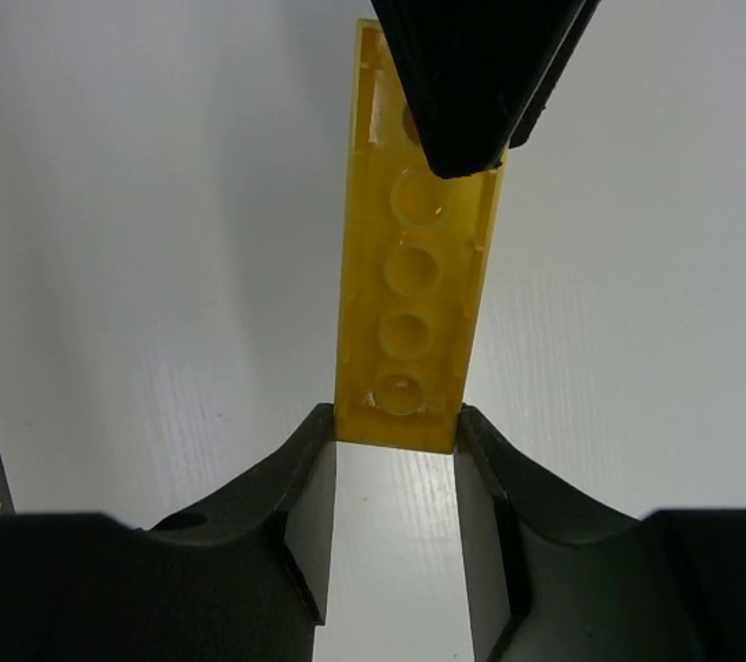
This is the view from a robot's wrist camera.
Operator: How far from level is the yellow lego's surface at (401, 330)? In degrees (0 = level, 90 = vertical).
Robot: 20°
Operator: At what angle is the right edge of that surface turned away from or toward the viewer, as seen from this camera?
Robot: toward the viewer by 7°
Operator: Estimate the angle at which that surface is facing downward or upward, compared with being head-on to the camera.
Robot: downward by 23°
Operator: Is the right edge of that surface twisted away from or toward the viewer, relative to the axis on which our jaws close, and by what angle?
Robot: toward the viewer by 7°
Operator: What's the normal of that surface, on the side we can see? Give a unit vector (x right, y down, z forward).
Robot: x=-0.16, y=0.39, z=-0.91
